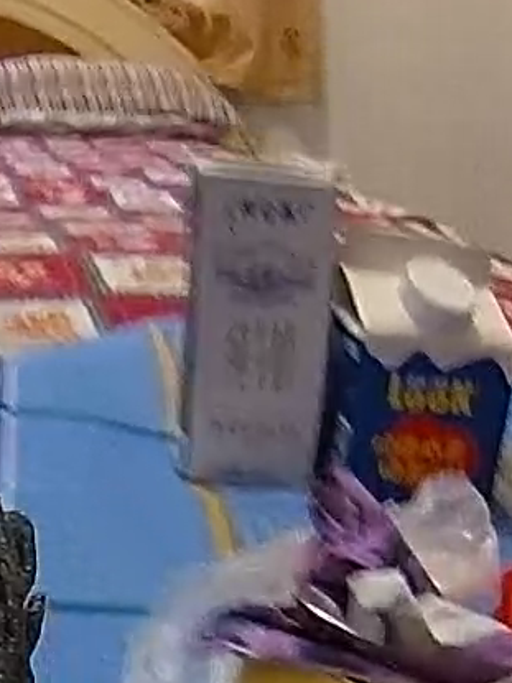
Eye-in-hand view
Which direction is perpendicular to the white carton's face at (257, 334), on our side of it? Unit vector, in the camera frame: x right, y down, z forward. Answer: [0.15, 0.26, -0.95]
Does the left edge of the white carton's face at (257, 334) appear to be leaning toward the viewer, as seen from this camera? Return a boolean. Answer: true
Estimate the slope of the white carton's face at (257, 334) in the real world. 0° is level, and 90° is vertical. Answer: 90 deg
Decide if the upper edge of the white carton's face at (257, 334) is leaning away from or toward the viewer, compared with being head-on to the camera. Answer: toward
